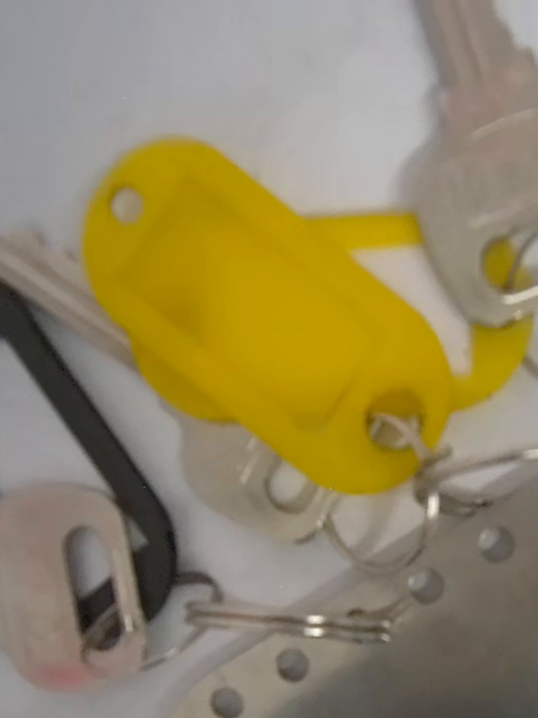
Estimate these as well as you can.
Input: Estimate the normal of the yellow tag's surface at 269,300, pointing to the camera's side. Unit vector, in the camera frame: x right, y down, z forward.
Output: (-0.29, -0.23, -0.93)
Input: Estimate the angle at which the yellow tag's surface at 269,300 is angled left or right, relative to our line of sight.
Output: Left by 17°
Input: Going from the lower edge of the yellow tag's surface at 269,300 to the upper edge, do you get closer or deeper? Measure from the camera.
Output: Deeper
